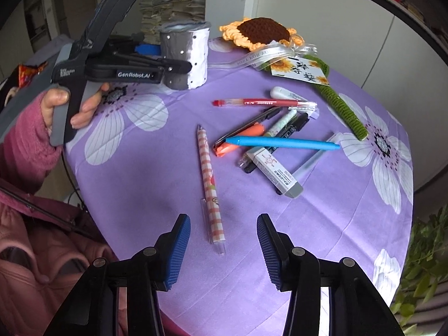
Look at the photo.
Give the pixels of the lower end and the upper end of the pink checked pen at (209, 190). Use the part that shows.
(219, 254) and (200, 124)

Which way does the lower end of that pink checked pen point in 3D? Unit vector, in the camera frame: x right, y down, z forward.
(0.16, 0.85, -0.50)

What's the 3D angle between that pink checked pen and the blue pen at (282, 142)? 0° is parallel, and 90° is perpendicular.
83 degrees

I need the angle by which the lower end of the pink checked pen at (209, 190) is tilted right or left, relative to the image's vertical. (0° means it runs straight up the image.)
right by 8 degrees

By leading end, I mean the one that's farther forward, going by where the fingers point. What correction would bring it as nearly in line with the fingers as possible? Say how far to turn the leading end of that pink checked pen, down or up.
turn it down by 46 degrees

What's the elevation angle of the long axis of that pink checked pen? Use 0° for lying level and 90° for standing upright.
0 degrees

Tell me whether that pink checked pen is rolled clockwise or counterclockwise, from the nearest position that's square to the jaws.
counterclockwise

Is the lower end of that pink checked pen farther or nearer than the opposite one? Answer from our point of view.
nearer

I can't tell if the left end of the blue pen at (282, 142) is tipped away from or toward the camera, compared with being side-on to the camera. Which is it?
toward

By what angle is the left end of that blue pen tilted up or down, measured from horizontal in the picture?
up by 4 degrees

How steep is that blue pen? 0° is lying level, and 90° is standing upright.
1 degree

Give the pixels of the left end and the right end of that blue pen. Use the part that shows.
(225, 140) and (339, 147)

